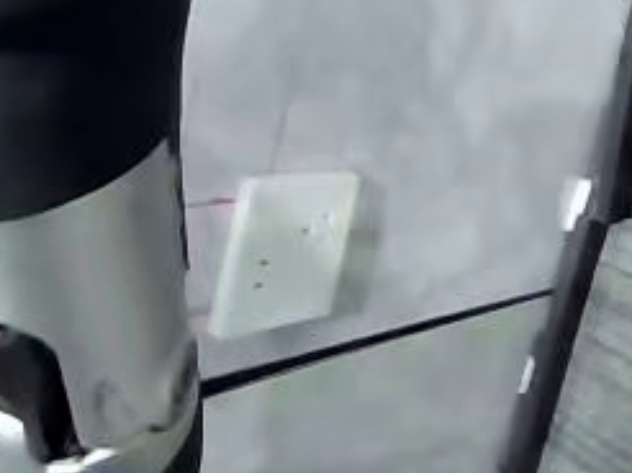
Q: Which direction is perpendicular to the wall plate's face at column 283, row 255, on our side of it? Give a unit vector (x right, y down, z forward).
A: [0.69, 0.38, -0.62]
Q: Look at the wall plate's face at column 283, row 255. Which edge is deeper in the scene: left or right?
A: The right edge
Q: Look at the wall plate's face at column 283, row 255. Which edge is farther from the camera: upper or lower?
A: The lower edge
